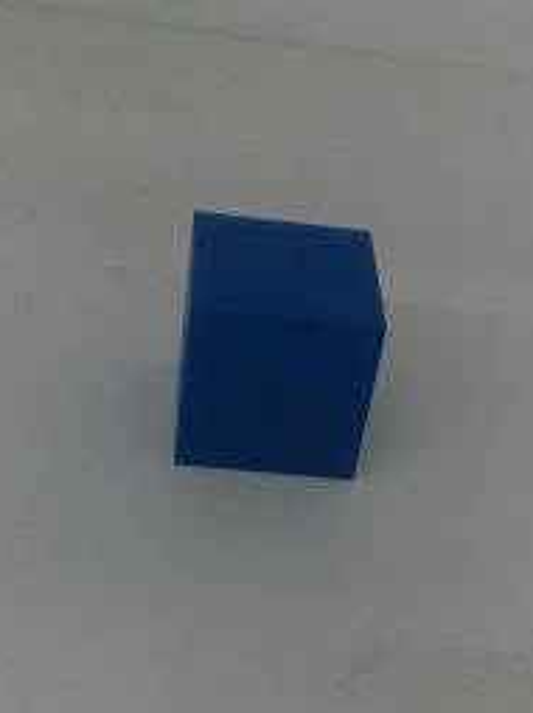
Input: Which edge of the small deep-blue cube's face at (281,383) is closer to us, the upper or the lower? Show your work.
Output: Normal (right, down, forward): [0.00, 0.55, -0.84]
Result: Upper
